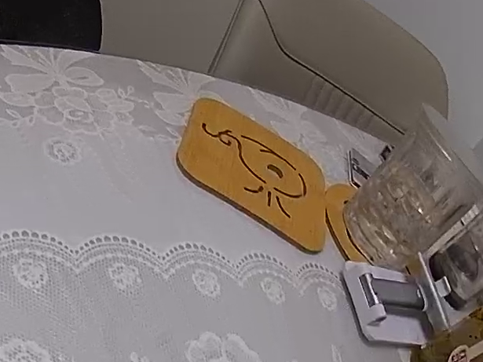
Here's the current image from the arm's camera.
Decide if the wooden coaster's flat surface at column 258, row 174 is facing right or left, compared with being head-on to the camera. right
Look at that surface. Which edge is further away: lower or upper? the upper edge
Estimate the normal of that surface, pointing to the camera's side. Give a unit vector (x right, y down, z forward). [0.48, -0.68, -0.56]
